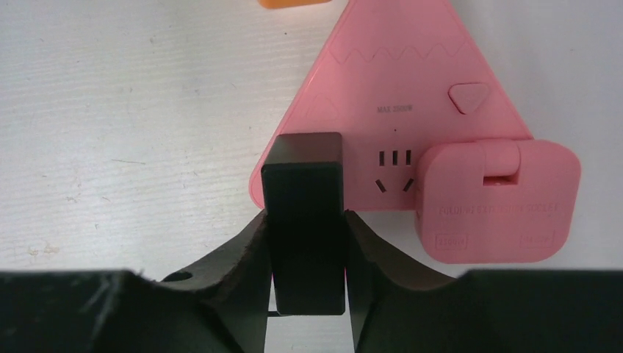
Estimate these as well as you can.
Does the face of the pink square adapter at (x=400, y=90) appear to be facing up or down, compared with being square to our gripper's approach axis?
up

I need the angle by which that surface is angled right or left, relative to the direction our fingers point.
7 degrees left

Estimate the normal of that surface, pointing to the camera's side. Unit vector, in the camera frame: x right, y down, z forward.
[-0.11, 0.29, -0.95]

